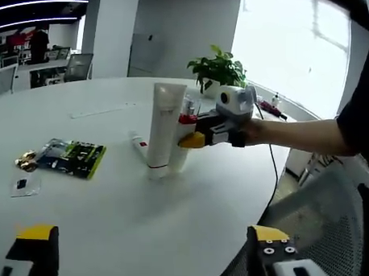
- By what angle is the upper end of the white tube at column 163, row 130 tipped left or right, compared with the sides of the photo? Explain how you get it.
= Ends: upper column 172, row 83; lower column 154, row 178
Result: 11° right.
